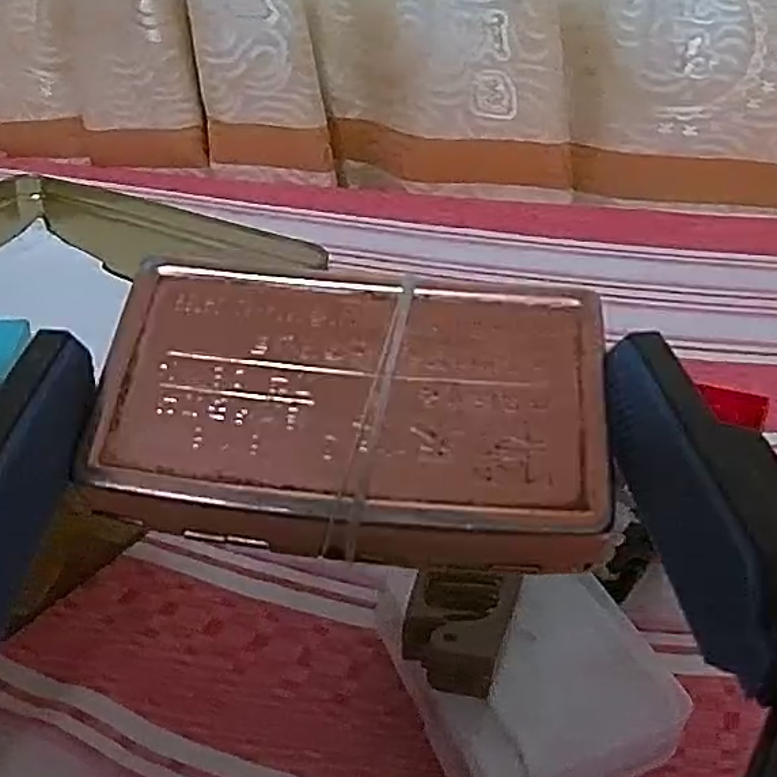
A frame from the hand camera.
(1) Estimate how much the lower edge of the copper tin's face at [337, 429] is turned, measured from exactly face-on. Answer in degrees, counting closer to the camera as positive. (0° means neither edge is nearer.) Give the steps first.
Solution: Normal (right, down, forward): [0.01, -0.52, -0.85]
Result: 29
